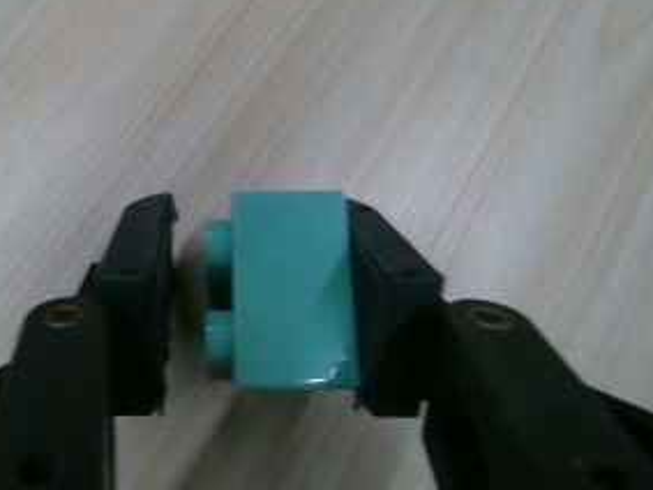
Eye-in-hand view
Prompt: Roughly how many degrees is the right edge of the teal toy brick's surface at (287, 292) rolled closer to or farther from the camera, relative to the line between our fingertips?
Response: 0 degrees

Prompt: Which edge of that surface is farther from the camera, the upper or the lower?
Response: upper

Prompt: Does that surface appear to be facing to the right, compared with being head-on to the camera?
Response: yes

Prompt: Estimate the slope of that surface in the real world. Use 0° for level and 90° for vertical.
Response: 5 degrees

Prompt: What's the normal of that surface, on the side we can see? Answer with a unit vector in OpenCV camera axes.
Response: x=0.23, y=-0.31, z=-0.92

